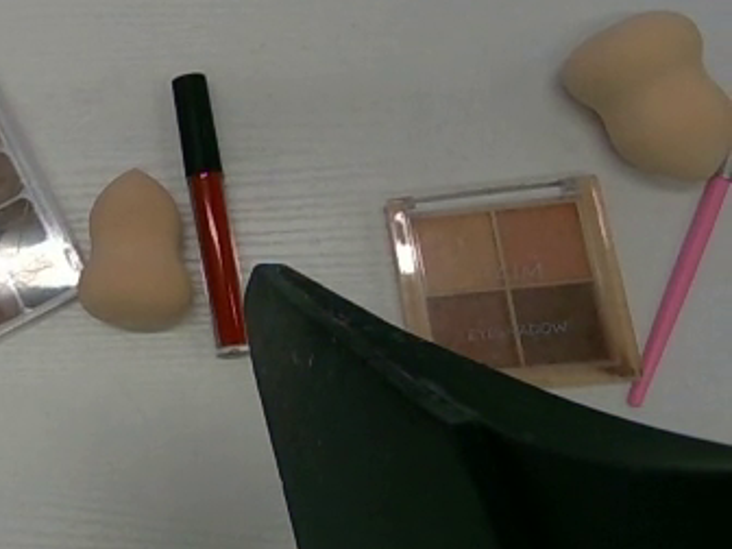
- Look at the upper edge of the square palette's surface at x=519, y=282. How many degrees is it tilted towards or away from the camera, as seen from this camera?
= away from the camera by 6°
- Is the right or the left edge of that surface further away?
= the right edge
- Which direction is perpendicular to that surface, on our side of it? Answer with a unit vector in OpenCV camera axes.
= (0.14, -0.10, -0.99)
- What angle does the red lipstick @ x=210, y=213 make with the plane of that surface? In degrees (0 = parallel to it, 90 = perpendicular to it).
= 2°
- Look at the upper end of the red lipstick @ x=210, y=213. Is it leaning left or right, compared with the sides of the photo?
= left
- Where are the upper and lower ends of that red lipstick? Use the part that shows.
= x=188, y=74 and x=233, y=355
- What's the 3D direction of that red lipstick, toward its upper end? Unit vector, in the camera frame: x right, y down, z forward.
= (-0.16, -0.99, 0.04)
